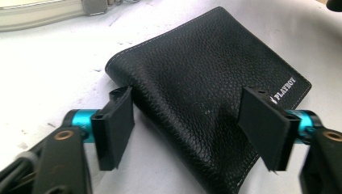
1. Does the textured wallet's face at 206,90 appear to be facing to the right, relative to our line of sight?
yes
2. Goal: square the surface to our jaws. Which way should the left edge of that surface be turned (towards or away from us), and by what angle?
turn it away from us by 13 degrees
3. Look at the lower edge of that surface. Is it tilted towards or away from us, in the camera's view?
towards us
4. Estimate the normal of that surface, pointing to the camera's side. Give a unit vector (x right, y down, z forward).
x=0.22, y=-0.45, z=-0.87
